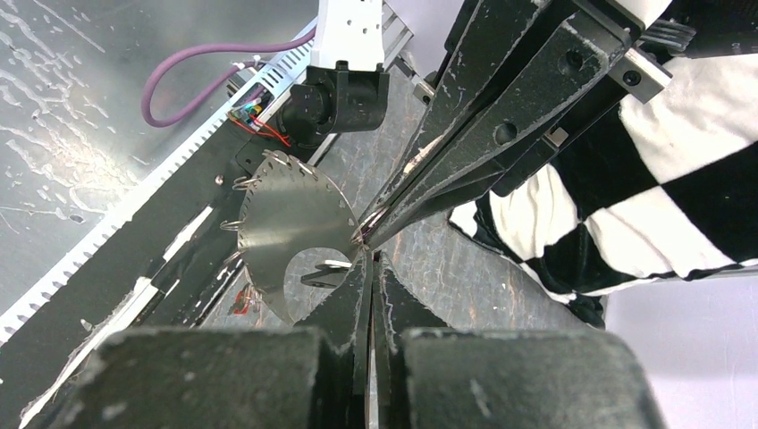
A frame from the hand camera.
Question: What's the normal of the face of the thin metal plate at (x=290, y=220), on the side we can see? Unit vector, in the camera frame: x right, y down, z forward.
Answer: [-0.47, 0.22, -0.85]

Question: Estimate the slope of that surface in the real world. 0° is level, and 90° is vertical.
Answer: 69 degrees

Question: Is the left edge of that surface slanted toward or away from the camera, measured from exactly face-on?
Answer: Away

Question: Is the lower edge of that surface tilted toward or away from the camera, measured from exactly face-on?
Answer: Away

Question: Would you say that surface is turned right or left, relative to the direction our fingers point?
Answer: Left

